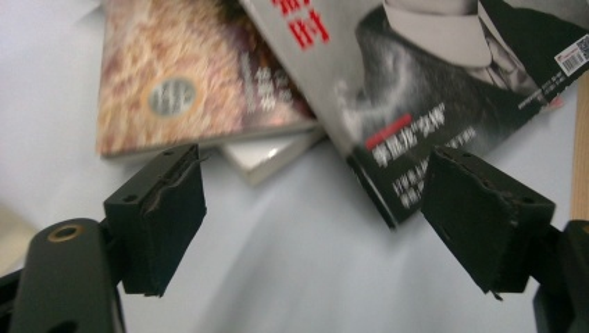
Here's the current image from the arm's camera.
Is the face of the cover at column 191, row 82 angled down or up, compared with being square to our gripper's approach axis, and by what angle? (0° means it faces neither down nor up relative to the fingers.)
41° up
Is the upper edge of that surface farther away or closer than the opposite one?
farther away
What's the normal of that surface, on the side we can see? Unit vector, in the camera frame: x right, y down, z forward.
(0.01, -0.40, -0.92)
